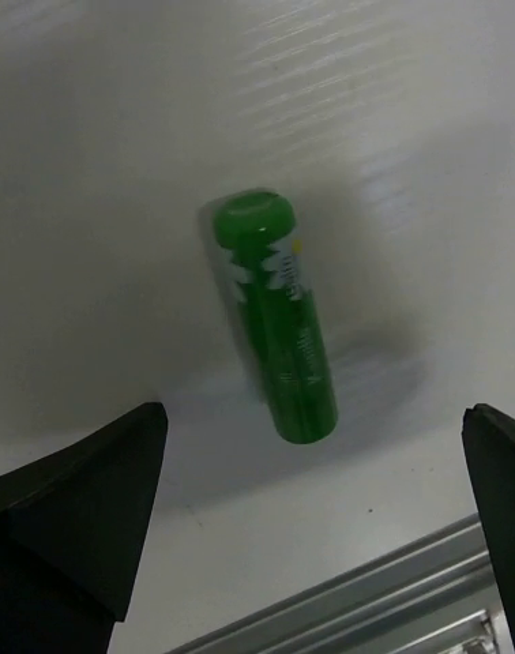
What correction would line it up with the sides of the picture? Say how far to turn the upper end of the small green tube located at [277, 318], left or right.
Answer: turn it 15 deg right
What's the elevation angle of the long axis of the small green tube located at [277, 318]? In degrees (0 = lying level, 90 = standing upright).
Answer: 3 deg
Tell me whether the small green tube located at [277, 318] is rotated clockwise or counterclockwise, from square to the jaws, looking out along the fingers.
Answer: counterclockwise
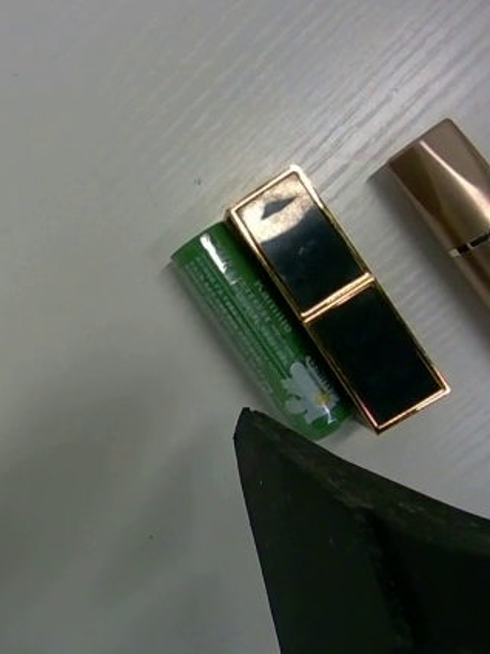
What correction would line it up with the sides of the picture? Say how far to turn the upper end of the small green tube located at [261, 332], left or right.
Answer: turn it 34 deg right
